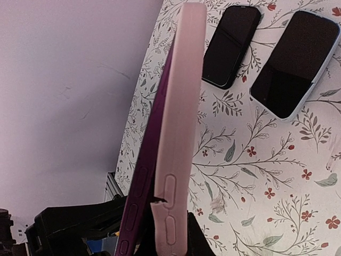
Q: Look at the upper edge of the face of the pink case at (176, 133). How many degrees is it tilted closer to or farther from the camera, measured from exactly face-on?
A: farther by 4°
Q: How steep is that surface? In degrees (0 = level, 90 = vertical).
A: 58°
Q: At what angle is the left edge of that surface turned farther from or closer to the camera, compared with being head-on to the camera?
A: closer by 7°
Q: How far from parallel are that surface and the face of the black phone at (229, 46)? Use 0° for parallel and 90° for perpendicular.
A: 57°
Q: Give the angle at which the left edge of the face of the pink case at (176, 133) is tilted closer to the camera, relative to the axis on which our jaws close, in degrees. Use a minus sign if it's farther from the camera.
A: 6
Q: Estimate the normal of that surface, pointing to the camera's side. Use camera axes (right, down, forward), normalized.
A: [0.09, -0.10, -0.99]
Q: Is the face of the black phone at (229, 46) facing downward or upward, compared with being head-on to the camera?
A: up
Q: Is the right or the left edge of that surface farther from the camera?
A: left
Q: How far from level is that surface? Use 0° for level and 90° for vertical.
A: 1°
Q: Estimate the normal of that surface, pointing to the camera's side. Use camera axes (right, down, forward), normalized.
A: [-0.78, -0.12, -0.61]
